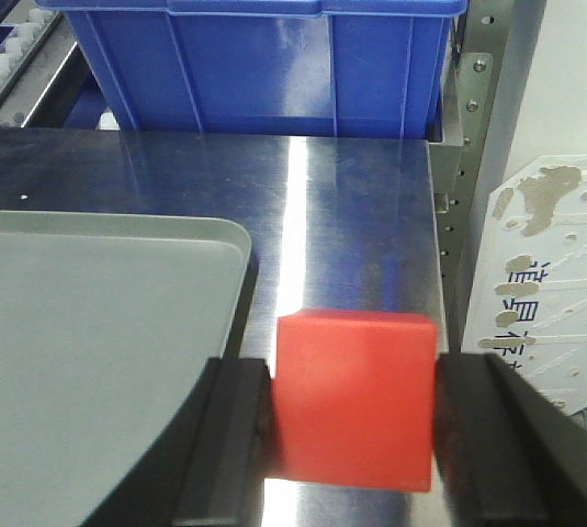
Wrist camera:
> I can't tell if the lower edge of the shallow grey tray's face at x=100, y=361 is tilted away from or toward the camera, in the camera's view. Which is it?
Toward the camera
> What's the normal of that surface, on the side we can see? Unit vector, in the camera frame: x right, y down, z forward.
(-0.07, -0.71, -0.70)
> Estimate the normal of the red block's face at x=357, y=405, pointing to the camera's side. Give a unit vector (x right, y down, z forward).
(-0.18, 0.08, -0.98)
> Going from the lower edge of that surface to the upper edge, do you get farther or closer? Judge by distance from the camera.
Closer
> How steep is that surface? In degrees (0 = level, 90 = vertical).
52 degrees
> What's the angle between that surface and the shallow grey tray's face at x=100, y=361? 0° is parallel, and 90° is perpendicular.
50 degrees
